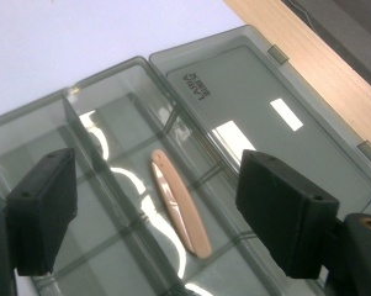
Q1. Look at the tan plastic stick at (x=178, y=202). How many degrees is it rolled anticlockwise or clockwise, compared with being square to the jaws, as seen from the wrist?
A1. anticlockwise by 27 degrees

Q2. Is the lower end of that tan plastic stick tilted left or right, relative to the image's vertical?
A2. right

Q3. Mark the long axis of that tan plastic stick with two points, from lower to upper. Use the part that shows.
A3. (x=203, y=258) and (x=154, y=150)

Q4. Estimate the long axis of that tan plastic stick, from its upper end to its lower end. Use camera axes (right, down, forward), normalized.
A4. [0.43, 0.89, -0.18]

